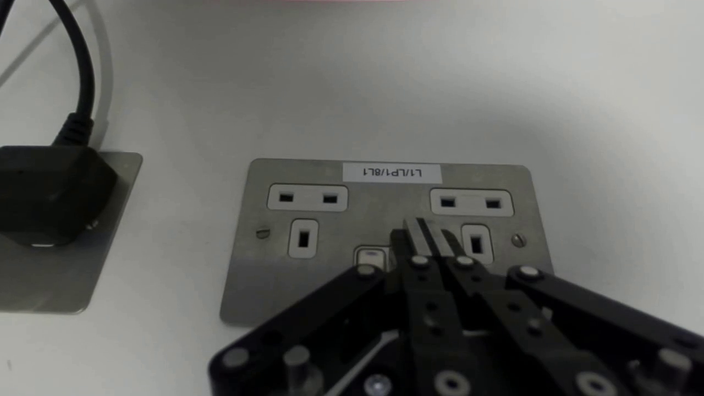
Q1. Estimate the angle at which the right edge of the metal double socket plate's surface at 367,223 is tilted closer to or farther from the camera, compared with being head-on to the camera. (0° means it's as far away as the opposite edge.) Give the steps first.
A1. Normal (right, down, forward): [-0.01, -0.49, -0.87]
Result: Farther from the camera by 2 degrees.

